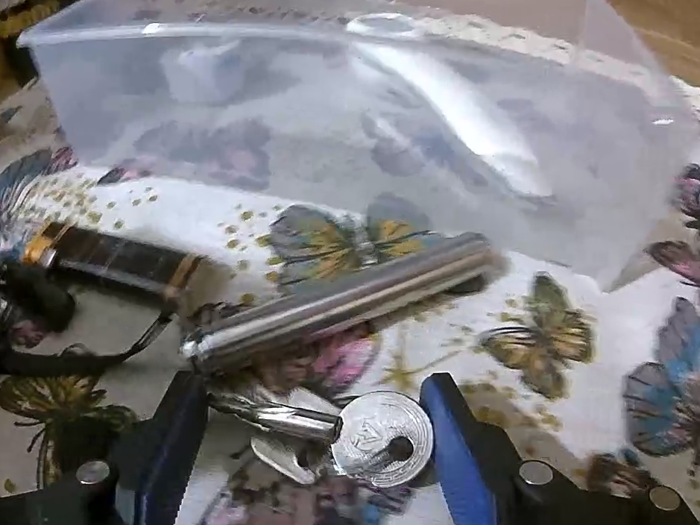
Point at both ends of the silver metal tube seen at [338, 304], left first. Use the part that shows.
[183, 359] and [491, 246]
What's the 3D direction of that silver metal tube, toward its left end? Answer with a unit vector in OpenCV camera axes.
(-0.88, 0.30, -0.36)
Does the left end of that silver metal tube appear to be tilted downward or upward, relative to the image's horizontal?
Down
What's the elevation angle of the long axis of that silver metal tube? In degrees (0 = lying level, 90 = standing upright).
3°
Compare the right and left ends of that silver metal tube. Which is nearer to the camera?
Left
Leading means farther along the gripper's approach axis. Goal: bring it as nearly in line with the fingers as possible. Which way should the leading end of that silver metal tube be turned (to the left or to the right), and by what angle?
Turn it 69° left
